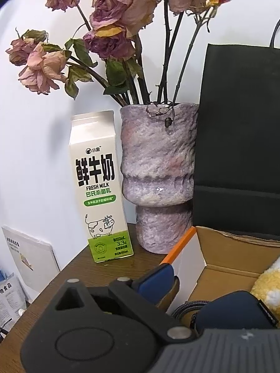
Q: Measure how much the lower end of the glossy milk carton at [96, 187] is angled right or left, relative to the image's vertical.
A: right by 9°
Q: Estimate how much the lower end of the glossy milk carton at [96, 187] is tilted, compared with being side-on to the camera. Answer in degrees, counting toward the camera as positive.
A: -15
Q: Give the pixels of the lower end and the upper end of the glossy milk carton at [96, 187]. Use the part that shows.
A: [113, 260] and [89, 112]
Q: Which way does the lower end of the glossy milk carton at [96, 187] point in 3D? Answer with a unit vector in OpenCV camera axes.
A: [0.12, 0.95, 0.27]
